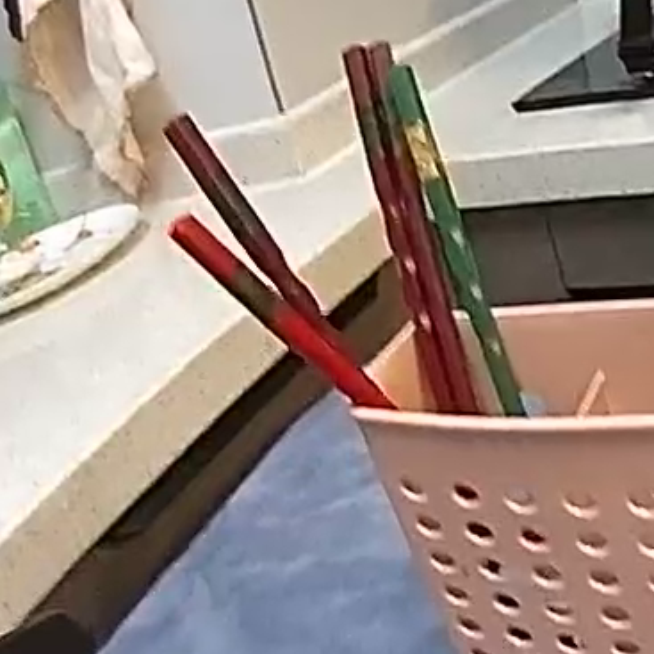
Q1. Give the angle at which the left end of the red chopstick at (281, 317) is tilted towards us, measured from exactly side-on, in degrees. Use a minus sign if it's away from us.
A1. 22

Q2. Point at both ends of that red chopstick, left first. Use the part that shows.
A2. (174, 221) and (390, 412)

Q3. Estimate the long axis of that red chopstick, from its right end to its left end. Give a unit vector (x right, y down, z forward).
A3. (-0.69, -0.60, -0.40)

